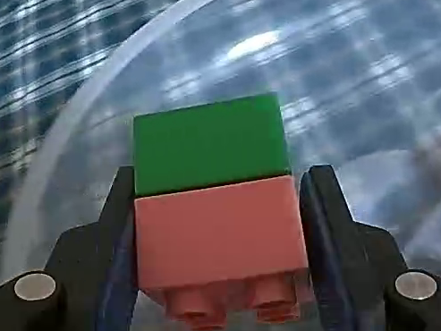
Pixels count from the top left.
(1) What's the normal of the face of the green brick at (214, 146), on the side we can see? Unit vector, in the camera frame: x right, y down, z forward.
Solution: (-0.13, -0.44, -0.89)
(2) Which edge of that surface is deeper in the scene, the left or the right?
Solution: Left
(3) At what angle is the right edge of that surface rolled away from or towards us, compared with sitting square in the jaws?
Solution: 7 degrees towards
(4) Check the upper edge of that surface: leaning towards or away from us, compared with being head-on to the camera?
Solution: Away
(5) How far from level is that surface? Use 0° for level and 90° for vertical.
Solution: 13 degrees
